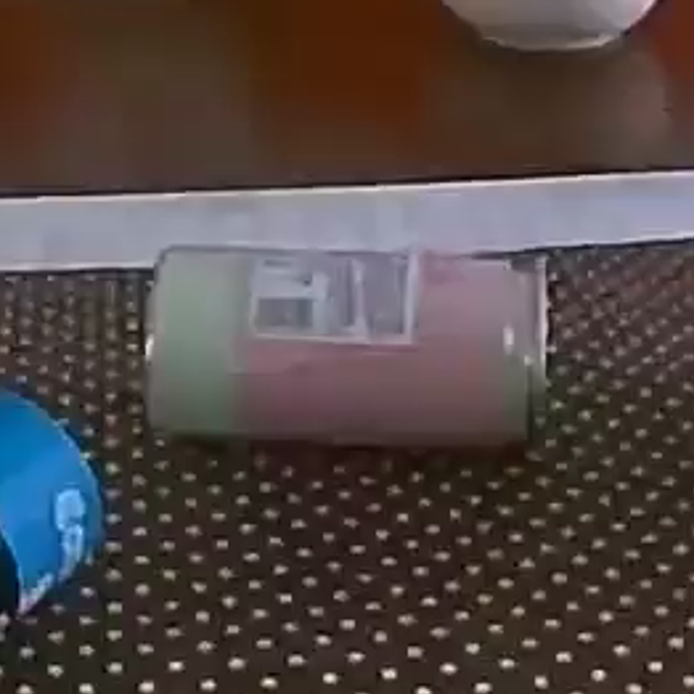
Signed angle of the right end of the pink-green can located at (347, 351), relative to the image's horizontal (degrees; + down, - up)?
1
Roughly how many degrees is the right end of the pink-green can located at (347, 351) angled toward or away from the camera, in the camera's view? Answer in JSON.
{"direction": "toward", "degrees": 2}
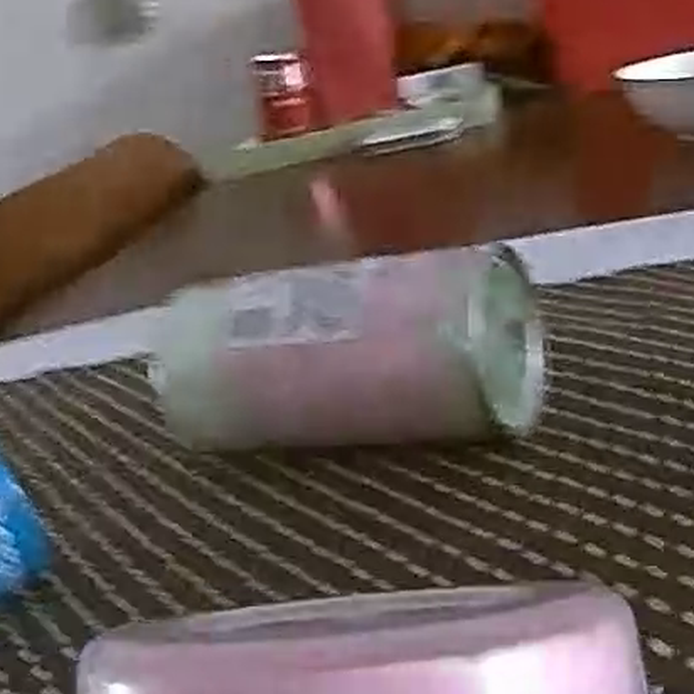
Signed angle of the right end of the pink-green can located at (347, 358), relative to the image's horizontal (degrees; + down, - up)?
-6
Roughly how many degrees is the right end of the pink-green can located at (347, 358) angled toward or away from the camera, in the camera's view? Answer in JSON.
{"direction": "toward", "degrees": 25}
